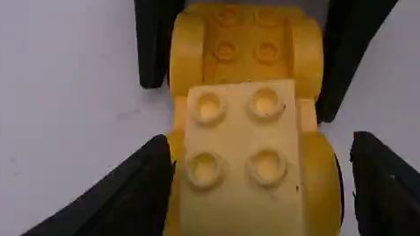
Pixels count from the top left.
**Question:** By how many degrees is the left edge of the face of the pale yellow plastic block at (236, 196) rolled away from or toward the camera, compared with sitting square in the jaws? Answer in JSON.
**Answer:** {"direction": "away", "degrees": 5}

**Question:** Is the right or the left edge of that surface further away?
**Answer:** The left edge

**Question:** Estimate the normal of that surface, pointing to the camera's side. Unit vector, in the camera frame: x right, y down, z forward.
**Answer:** (-0.23, -0.22, -0.95)

